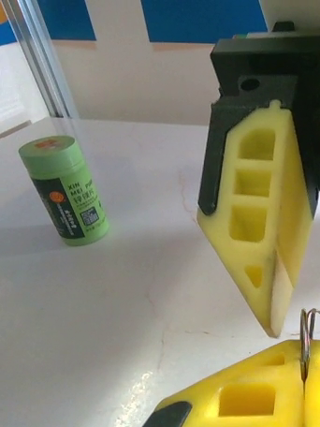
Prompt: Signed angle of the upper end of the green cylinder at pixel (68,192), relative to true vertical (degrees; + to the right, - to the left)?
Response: 1

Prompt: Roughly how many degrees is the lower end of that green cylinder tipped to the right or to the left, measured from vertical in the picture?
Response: right by 22°

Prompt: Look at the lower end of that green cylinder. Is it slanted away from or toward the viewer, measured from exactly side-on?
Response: away

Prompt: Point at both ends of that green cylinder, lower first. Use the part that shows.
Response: (88,243) and (45,137)

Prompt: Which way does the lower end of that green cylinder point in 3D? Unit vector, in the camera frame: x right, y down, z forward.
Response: [0.19, 0.83, 0.52]

